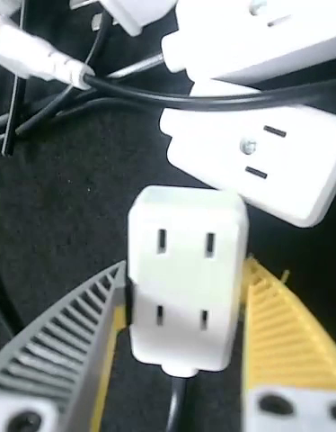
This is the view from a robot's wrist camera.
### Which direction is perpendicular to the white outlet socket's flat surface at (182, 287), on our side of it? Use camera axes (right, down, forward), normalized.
(-0.13, 0.28, -0.95)

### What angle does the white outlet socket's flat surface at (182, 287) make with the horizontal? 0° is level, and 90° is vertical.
18 degrees.

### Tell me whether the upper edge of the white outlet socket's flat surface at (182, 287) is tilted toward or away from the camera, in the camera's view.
Toward.

